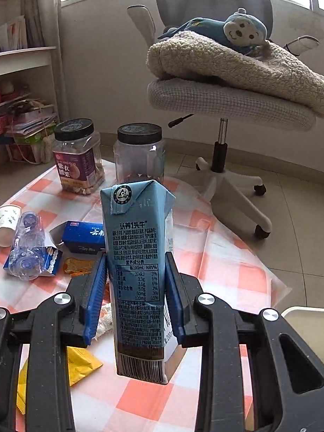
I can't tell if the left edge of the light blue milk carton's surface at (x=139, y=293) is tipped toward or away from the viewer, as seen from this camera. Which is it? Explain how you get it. Normal (right, down, forward): [-0.17, -0.13, -0.98]
Result: away
